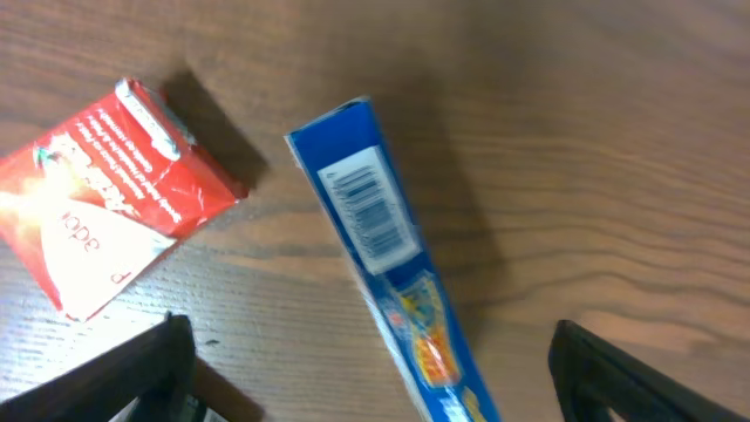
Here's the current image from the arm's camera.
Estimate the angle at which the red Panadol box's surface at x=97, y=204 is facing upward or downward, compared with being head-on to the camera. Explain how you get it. Normal (right, down, forward): x=0.18, y=0.05, z=-0.98
Result: Downward by 2 degrees
